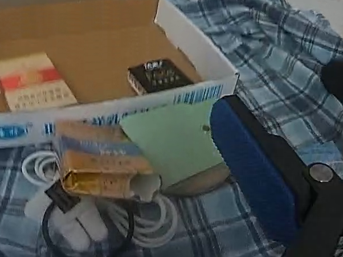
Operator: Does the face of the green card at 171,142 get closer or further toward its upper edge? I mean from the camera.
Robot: Further
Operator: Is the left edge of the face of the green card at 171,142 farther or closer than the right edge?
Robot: Closer
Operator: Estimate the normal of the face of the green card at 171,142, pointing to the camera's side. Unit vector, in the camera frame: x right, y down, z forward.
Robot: [0.20, -0.71, -0.67]
